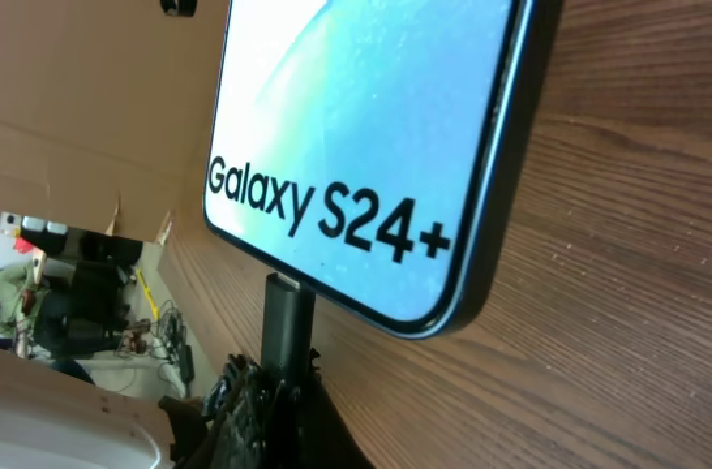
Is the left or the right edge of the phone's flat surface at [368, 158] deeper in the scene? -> The left edge.
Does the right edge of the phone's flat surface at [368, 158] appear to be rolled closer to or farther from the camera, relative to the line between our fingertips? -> Closer to the camera.
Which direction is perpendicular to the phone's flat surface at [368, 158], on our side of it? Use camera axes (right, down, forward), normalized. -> (-0.67, -0.04, -0.75)
